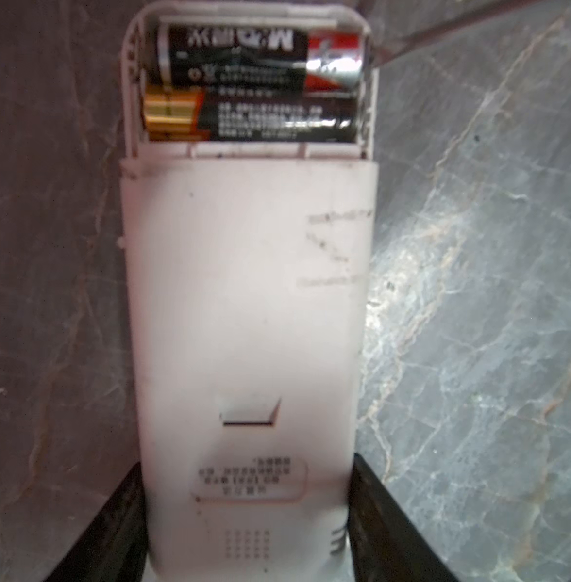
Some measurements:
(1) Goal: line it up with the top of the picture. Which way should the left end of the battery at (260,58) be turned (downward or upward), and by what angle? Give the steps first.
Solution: Ends: left (156,52); right (365,65)
Result: turn it 3° down
